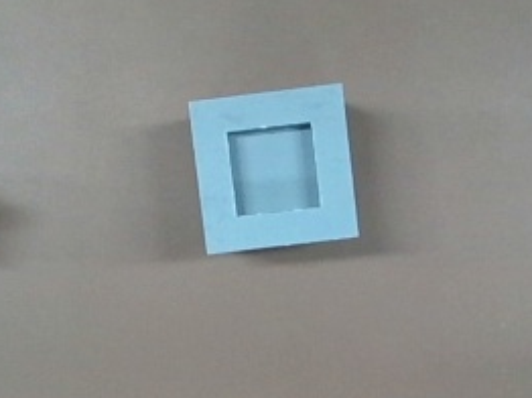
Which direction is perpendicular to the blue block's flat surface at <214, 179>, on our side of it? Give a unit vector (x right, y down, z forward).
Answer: x=-0.02, y=-0.01, z=-1.00
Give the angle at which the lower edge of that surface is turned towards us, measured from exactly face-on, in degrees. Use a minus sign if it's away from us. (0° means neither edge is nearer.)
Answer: 2
